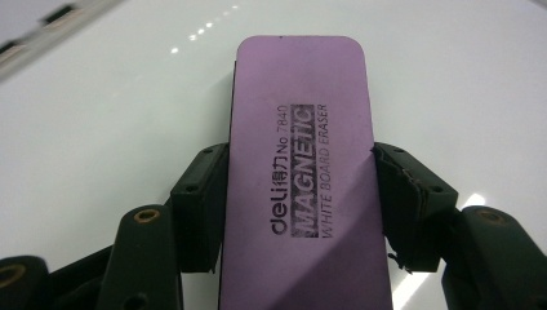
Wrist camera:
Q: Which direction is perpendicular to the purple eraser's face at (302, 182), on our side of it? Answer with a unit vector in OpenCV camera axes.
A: (0.00, -0.32, -0.95)
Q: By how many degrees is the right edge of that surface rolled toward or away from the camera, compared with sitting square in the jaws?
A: 0 deg
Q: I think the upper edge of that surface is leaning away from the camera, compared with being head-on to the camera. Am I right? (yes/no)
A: yes
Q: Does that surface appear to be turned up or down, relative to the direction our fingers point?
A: up
